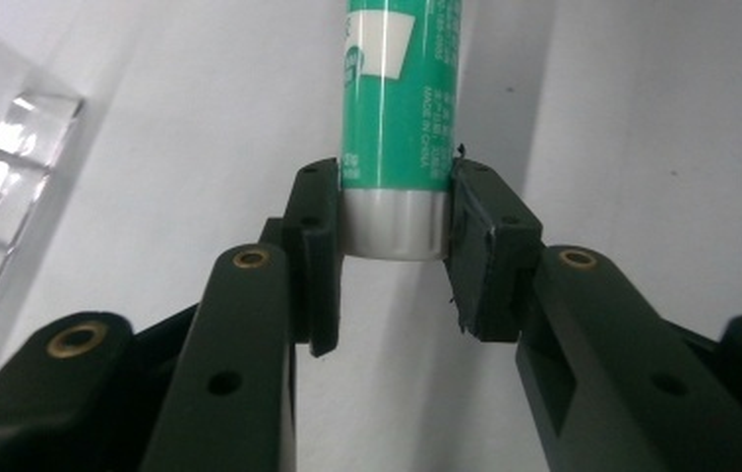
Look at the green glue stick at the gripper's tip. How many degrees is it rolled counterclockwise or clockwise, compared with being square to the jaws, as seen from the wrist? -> 4° clockwise.
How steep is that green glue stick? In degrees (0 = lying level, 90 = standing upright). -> 22°.
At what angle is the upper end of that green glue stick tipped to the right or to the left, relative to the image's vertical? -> 4° to the right.
